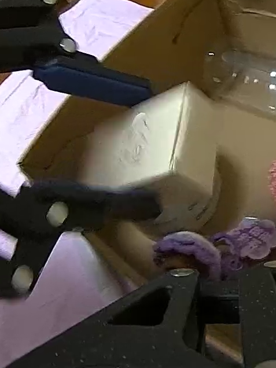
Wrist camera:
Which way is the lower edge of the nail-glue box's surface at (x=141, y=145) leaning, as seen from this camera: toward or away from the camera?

Toward.

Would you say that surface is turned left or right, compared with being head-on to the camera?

Left.

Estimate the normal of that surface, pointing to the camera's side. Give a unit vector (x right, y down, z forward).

x=-0.72, y=-0.33, z=-0.61

